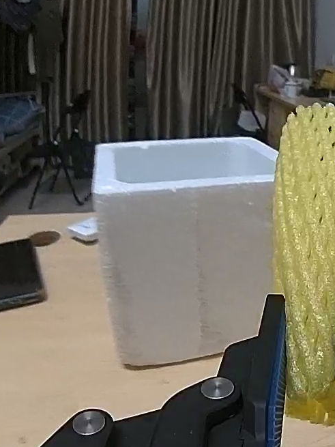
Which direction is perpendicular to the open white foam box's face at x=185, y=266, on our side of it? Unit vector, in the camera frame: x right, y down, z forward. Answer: x=-0.02, y=0.37, z=-0.93
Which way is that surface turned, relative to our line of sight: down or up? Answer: Down
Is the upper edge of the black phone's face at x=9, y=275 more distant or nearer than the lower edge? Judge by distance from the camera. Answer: More distant
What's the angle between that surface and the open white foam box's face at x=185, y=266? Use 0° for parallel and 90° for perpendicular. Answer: 90°
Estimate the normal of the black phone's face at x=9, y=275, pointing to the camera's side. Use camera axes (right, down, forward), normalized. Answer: x=-0.05, y=-0.92, z=-0.38
